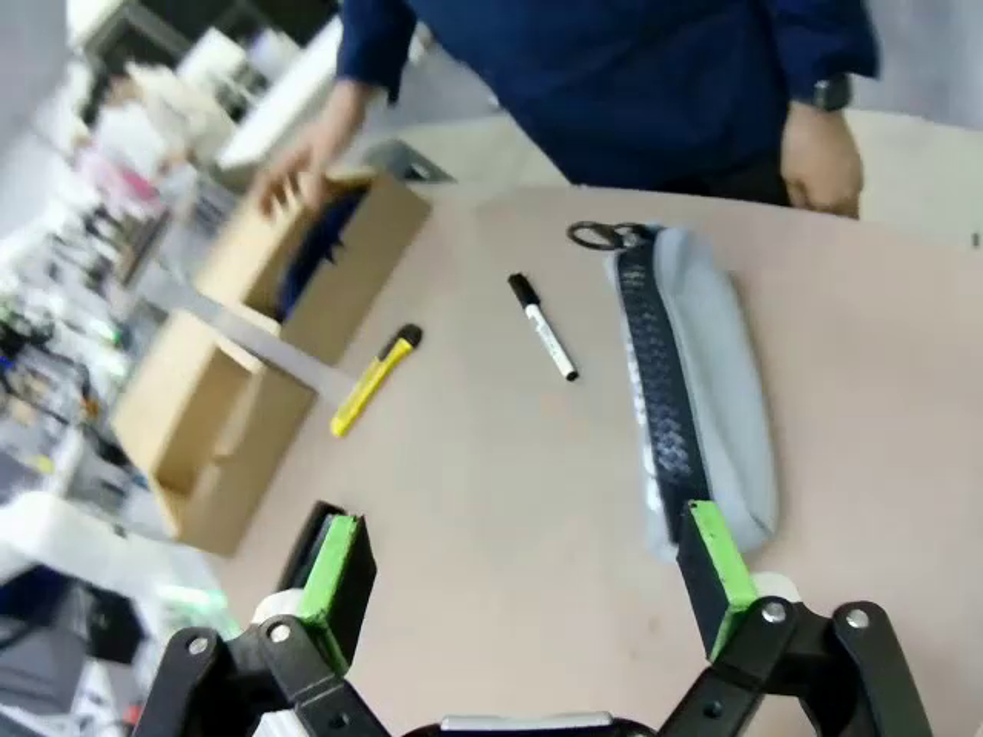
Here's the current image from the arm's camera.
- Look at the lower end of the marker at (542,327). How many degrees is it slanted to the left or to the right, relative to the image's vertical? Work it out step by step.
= Ends: lower (571,381); upper (513,273)
Result: to the right by 28 deg
